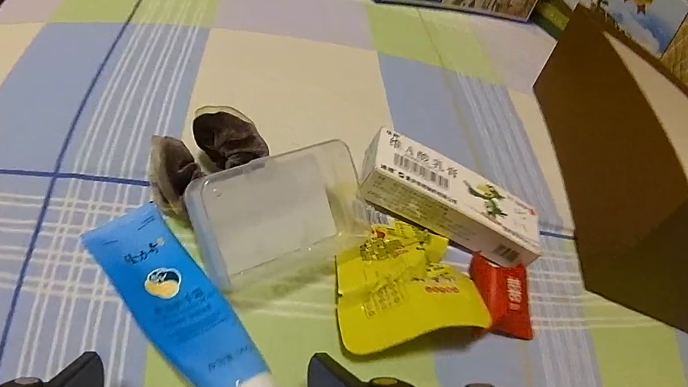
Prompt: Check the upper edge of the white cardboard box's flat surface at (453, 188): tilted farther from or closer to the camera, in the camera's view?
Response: farther from the camera

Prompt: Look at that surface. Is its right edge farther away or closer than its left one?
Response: farther away

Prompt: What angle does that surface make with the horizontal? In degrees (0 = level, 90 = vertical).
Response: 5 degrees

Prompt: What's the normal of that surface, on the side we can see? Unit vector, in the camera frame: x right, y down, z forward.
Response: [0.37, -0.55, -0.74]

